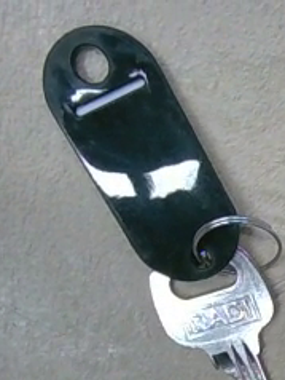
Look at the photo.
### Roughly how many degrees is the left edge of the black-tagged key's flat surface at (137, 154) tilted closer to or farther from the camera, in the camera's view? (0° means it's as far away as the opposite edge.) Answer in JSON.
{"direction": "farther", "degrees": 17}

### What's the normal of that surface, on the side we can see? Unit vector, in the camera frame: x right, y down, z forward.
(-0.29, 0.06, -0.96)

